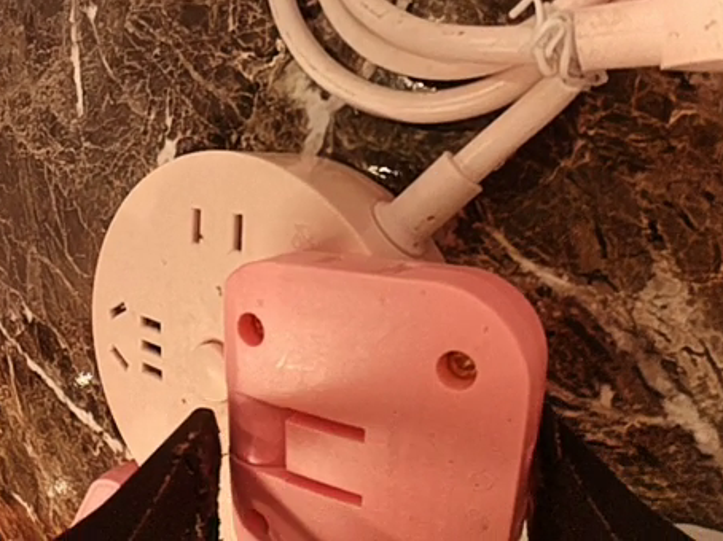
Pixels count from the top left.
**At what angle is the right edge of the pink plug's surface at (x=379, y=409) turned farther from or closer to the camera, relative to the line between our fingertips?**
27° closer

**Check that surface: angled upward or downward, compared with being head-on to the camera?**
down

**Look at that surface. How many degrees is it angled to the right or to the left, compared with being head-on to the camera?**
29° left

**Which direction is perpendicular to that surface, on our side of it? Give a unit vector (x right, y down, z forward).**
x=-0.48, y=0.15, z=-0.87

